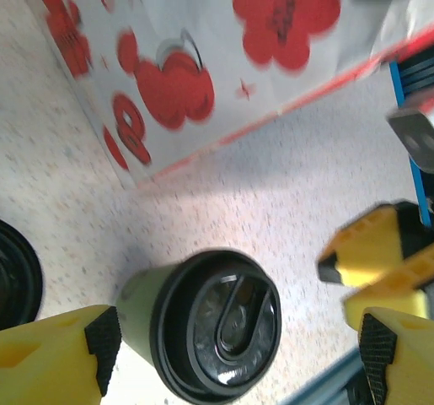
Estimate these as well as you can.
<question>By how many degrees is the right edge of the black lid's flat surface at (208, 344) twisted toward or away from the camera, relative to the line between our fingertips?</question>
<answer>away from the camera by 39°</answer>
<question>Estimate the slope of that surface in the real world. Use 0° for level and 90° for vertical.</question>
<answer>1°</answer>
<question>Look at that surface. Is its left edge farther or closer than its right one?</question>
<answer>closer</answer>
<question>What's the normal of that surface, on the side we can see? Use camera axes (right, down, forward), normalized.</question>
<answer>[0.58, -0.15, -0.80]</answer>
